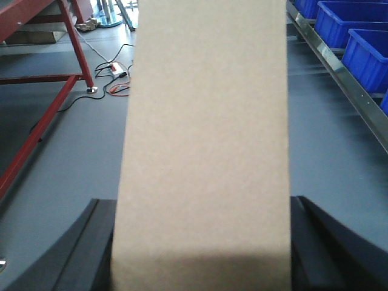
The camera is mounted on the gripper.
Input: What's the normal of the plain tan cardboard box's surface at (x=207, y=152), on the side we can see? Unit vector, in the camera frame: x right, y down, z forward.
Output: [-0.04, -0.19, -0.98]
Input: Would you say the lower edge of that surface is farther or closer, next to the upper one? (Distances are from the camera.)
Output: closer
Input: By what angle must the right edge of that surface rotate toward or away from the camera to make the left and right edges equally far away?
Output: 0 degrees
